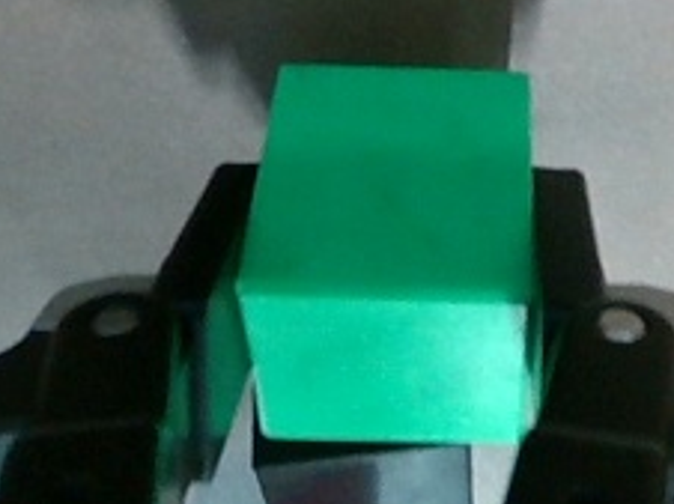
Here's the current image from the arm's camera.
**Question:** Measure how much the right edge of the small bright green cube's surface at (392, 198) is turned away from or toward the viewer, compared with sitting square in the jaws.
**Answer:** 0°.

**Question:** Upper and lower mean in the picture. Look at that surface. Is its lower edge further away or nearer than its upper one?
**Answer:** Nearer.

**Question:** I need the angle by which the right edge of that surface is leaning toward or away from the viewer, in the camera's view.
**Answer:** Toward the viewer by 4°.

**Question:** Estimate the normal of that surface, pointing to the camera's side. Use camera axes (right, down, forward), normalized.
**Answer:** [-0.09, -0.59, -0.80]

